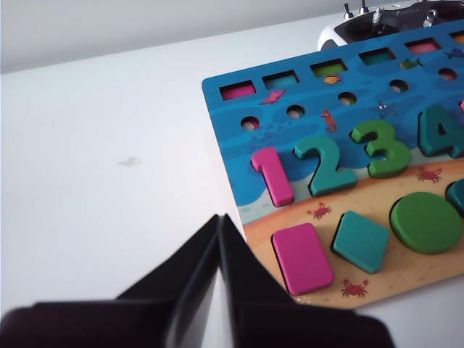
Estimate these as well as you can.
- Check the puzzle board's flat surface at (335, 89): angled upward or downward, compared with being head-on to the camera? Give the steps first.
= Normal (right, down, forward): x=-0.07, y=-0.51, z=-0.86
Result: up
